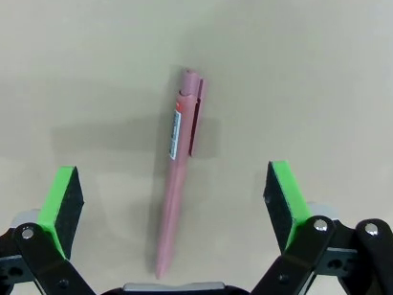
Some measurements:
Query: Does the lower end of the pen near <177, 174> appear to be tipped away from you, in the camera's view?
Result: Yes
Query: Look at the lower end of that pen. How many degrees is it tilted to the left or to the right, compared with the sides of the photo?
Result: Left by 9°
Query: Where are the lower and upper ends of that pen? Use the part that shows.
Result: <160, 278> and <193, 70>
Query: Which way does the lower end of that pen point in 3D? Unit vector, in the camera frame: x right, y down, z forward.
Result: [-0.15, 0.85, 0.50]
